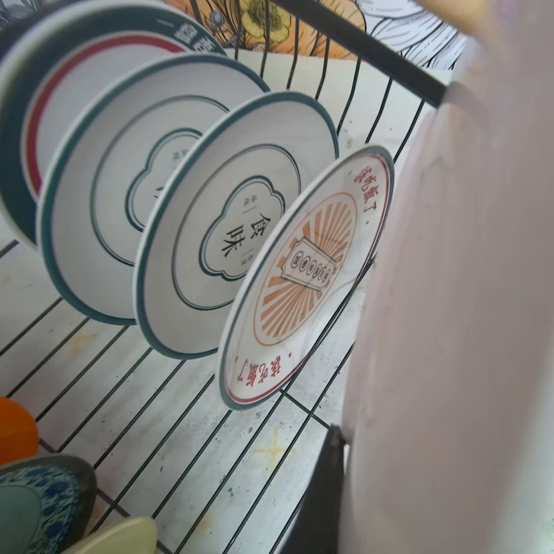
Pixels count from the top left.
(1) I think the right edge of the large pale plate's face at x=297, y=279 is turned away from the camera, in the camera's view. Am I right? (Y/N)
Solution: Y
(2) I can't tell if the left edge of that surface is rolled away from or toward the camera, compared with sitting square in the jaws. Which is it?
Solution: Toward the camera.
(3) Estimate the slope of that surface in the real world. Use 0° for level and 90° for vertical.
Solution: 80°.
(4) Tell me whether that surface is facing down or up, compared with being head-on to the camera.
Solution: Down.
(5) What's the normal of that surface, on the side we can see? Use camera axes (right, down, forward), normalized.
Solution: x=0.75, y=0.50, z=-0.43
